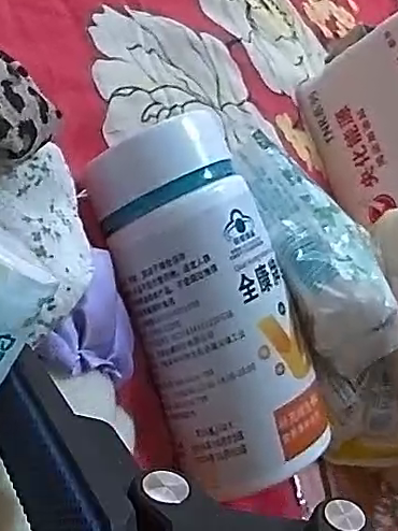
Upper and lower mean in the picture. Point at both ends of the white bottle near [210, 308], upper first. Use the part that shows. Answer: [135, 132] and [267, 489]
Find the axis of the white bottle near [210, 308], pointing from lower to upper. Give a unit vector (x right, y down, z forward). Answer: x=-0.41, y=-0.91, z=0.00
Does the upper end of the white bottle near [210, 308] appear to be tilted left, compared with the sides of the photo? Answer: yes
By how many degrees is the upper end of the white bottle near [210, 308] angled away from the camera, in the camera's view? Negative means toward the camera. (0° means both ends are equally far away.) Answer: -4
